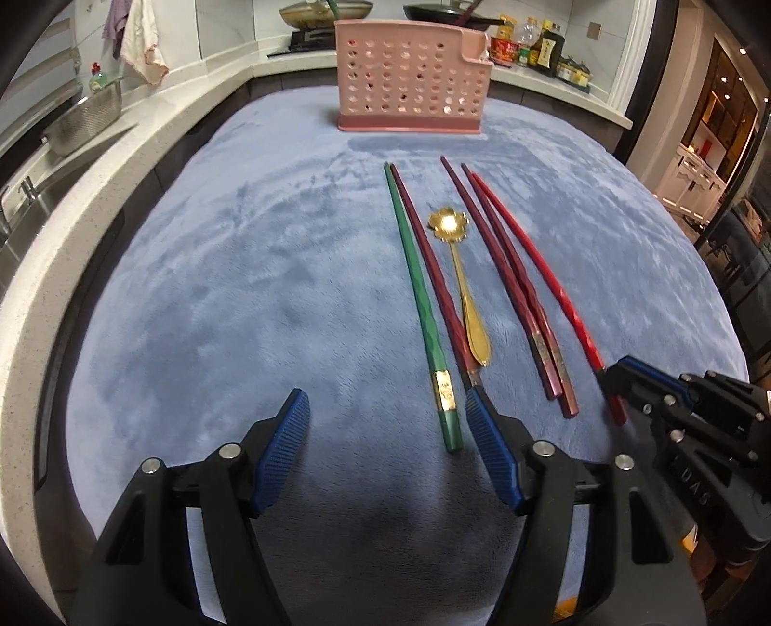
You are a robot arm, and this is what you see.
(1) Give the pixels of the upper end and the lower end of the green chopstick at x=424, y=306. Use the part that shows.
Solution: x=385, y=163 and x=455, y=451
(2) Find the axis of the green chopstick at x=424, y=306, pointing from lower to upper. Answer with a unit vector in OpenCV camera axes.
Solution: [-0.13, -0.84, 0.53]
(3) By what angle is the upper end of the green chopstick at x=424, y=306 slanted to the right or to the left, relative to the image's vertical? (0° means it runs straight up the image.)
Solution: 14° to the left
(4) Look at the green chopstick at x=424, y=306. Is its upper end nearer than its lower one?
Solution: no
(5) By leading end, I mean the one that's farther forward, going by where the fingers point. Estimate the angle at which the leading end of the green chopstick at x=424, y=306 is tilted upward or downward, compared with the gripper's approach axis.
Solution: 42° upward
